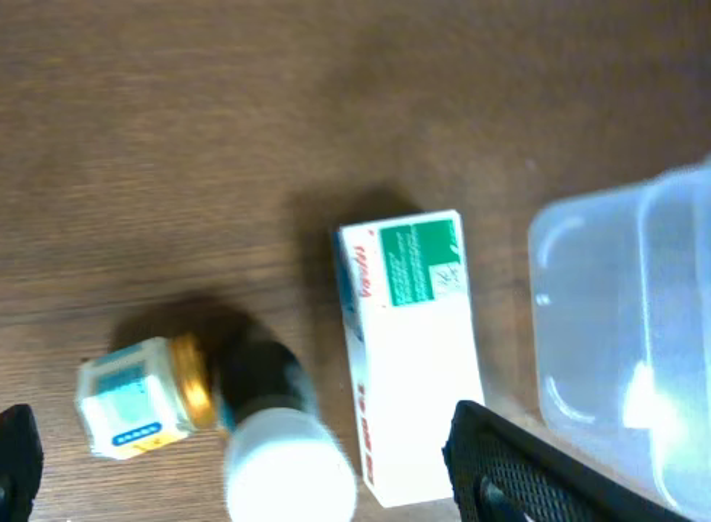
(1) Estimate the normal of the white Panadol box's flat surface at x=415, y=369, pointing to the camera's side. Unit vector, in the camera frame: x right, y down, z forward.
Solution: (0.26, 0.05, -0.97)
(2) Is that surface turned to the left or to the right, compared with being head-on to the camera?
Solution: to the right
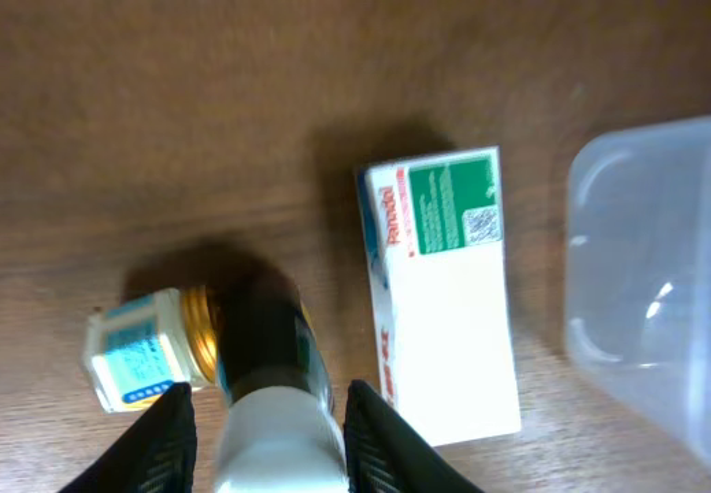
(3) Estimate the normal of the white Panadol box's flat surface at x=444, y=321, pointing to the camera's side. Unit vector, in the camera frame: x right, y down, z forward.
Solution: (0.21, 0.19, -0.96)
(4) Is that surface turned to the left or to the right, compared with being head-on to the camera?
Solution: to the right
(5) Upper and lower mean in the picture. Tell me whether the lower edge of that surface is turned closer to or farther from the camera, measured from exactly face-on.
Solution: farther from the camera
